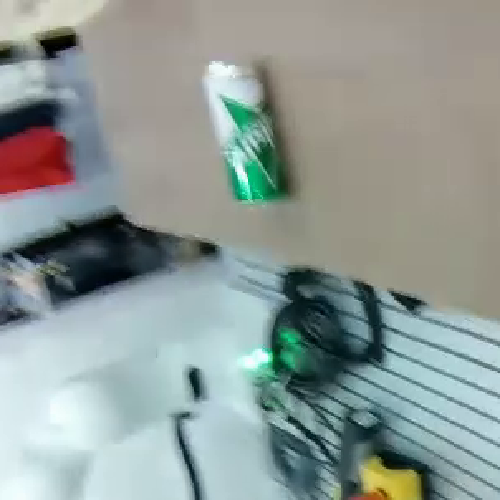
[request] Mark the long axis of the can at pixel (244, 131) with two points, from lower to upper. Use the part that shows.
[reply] (261, 203) and (227, 59)
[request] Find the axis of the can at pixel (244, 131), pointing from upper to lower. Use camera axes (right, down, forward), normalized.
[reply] (0.22, 0.95, 0.20)
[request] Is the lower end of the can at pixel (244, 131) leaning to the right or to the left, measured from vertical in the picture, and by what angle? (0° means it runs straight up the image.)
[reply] 14° to the right
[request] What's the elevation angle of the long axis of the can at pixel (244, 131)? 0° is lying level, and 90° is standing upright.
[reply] 1°
